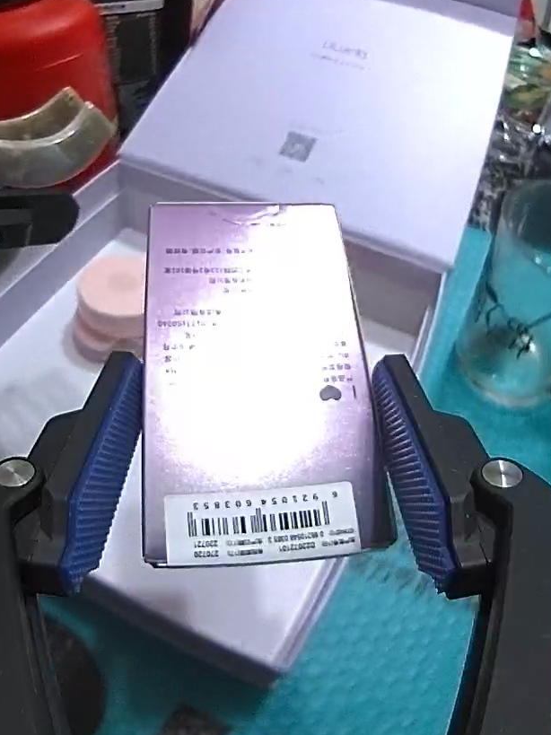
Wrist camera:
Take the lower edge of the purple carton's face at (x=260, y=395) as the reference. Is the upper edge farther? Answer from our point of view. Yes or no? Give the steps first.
Normal (right, down, forward): x=0.13, y=-0.41, z=-0.90
Result: Yes

